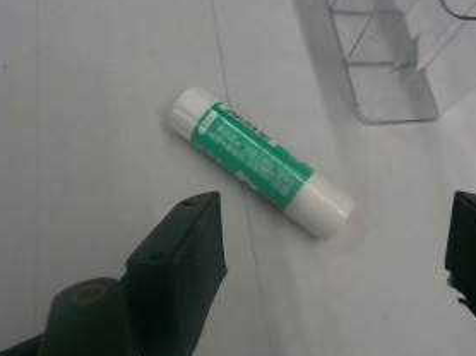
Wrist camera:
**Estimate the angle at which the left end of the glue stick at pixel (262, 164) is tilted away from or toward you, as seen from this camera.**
8 deg away from me.

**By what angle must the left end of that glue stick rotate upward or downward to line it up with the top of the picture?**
Turn it 36 deg downward.

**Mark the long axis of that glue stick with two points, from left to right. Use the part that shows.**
(175, 101) and (342, 223)

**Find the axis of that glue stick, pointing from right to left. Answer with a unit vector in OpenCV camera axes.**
[-0.79, -0.59, 0.16]

